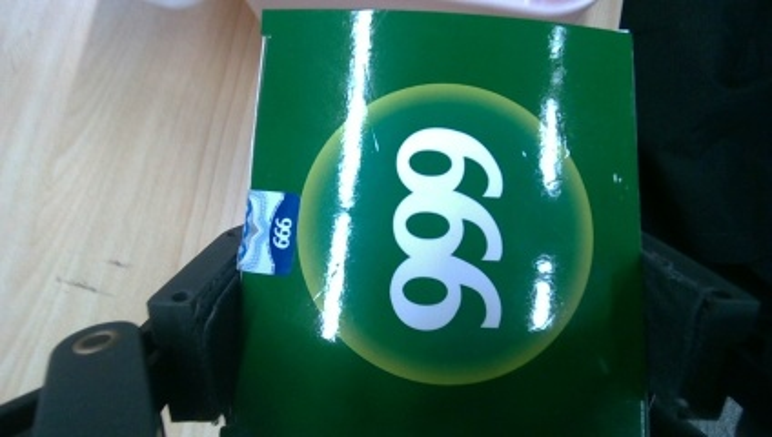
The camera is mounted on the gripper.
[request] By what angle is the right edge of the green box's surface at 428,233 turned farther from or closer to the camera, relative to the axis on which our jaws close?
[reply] 0°
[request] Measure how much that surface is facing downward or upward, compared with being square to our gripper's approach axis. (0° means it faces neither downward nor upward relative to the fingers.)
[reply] 24° upward
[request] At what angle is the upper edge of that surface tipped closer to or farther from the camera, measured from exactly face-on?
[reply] 3° farther from the camera
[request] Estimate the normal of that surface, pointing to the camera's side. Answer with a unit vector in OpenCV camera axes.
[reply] x=0.00, y=-0.09, z=-1.00
